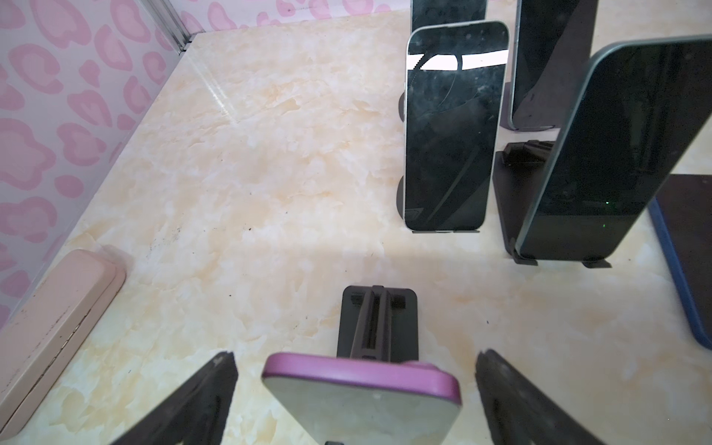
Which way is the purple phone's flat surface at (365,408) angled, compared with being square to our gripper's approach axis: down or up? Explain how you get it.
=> Normal (right, down, forward): [-0.13, 0.66, -0.74]
Fingers: [-0.02, -0.45, 0.89]
Result: down
